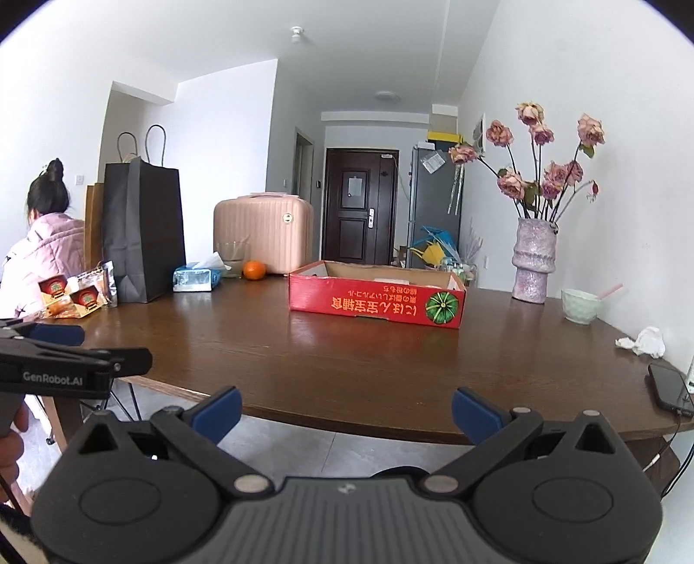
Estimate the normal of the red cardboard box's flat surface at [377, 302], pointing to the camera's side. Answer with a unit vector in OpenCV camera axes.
x=-0.20, y=0.21, z=-0.96
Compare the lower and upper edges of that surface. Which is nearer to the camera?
The upper edge
